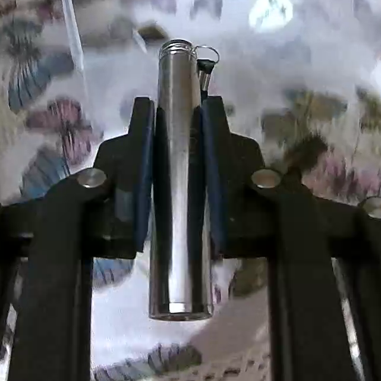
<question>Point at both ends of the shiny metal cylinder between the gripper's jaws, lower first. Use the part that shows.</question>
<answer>(183, 320) and (175, 40)</answer>
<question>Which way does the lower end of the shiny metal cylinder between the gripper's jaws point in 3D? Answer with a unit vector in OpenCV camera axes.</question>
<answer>x=0.04, y=0.94, z=-0.34</answer>
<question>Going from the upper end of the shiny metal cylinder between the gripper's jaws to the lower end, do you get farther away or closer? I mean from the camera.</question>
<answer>closer</answer>
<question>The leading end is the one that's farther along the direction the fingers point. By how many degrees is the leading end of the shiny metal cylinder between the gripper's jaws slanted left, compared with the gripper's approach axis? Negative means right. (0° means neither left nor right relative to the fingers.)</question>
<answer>1</answer>
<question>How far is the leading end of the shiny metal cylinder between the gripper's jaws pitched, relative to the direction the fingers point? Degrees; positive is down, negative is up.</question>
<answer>-27</answer>
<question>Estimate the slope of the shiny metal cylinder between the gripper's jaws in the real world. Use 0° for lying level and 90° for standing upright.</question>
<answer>5 deg</answer>
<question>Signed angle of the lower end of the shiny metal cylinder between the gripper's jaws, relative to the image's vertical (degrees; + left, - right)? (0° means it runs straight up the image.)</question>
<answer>-2</answer>
